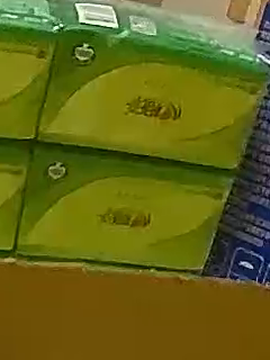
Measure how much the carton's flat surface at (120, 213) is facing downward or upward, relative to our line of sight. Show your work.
Normal (right, down, forward): x=0.19, y=0.40, z=-0.90
Result: 26° down
